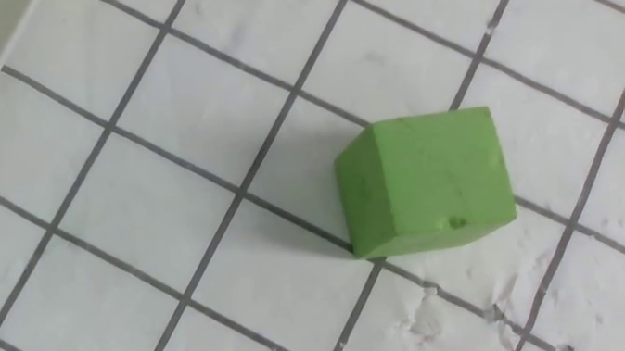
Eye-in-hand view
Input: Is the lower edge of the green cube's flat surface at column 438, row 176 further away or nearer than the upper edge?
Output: nearer
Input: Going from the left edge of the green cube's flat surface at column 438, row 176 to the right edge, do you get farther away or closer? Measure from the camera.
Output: farther away
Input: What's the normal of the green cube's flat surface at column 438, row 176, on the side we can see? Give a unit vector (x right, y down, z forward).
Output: (0.26, -0.32, -0.91)
